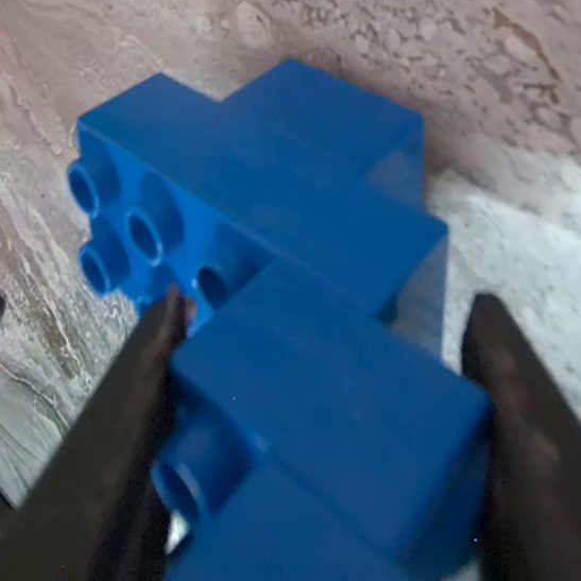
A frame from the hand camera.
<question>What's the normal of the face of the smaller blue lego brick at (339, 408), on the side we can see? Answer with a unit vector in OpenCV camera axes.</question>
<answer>[-0.06, -0.71, -0.70]</answer>
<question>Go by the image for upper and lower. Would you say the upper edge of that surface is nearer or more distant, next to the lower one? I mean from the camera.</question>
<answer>more distant</answer>
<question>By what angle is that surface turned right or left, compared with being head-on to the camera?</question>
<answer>left by 2 degrees</answer>
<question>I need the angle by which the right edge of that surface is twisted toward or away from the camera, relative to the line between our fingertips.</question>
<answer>toward by 3 degrees</answer>
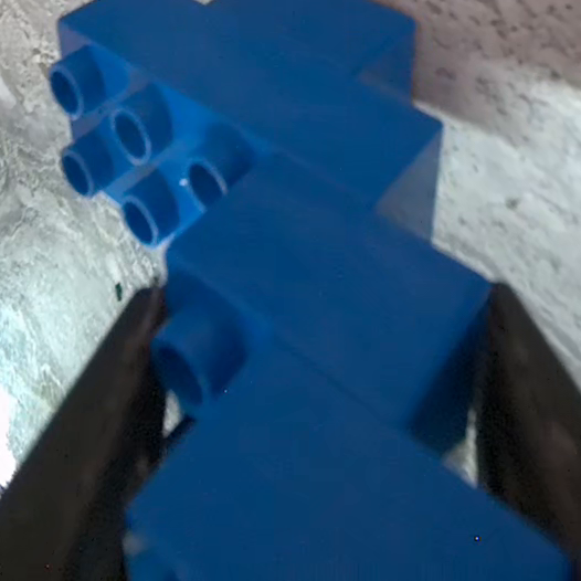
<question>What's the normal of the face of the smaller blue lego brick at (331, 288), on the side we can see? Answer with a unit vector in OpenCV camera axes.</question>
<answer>[0.03, -0.56, -0.83]</answer>
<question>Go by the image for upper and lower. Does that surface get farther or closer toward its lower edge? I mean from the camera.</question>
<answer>closer</answer>
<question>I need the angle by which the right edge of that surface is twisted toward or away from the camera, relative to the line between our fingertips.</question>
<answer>away by 2 degrees</answer>
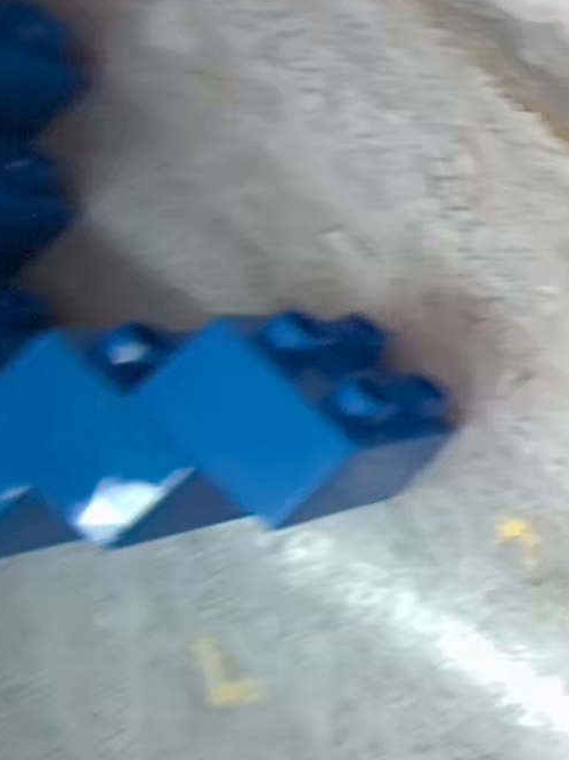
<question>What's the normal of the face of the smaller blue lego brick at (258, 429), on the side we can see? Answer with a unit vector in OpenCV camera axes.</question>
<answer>[-0.58, 0.00, -0.82]</answer>
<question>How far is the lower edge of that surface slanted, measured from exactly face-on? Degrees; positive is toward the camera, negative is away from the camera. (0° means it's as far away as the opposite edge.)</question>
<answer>-3</answer>
